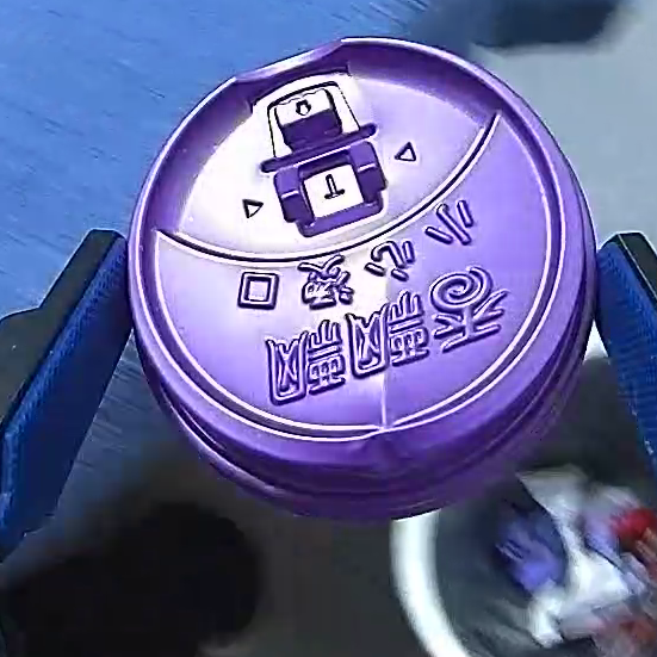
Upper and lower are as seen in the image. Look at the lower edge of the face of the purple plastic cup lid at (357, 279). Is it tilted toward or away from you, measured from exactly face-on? toward
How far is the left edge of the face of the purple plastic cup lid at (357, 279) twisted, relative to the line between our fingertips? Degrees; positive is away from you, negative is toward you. 7
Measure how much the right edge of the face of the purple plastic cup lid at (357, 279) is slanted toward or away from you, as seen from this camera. toward by 8 degrees
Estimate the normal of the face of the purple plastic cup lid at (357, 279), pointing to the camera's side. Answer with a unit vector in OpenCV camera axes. (-0.16, -0.31, -0.94)
